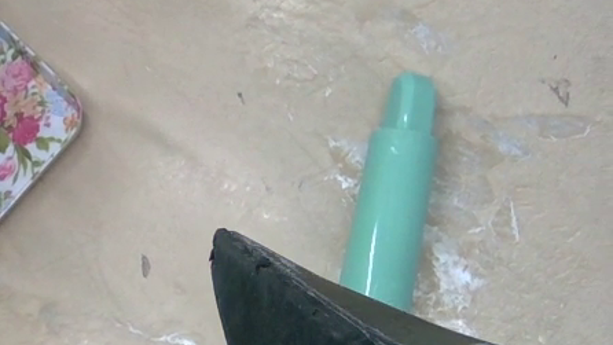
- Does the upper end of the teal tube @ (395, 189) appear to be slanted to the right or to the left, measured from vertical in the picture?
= right
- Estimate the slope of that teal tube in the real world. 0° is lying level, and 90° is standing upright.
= 4 deg
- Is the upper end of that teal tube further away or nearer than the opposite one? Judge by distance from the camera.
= further away
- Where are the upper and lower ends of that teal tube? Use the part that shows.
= (417, 73) and (373, 303)
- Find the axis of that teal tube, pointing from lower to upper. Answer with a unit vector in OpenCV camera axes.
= [0.19, -0.94, 0.28]
